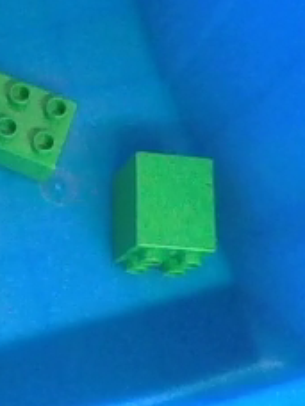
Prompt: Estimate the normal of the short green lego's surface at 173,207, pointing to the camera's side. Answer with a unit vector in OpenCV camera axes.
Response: (0.32, -0.29, -0.90)

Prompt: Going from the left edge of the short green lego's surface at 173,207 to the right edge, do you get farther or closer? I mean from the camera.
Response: Farther.

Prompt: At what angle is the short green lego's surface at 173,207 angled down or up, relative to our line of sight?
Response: 17° up.

